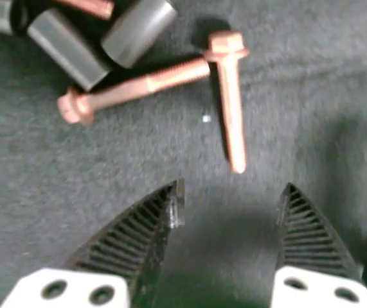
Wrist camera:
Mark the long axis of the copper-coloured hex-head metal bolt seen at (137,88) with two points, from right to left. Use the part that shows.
(208,64) and (61,114)

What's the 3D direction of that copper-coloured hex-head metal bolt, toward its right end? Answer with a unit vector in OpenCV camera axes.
x=0.94, y=-0.29, z=-0.19

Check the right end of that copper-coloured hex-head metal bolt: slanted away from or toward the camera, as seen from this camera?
Toward

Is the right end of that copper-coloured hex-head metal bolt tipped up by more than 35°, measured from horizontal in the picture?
No

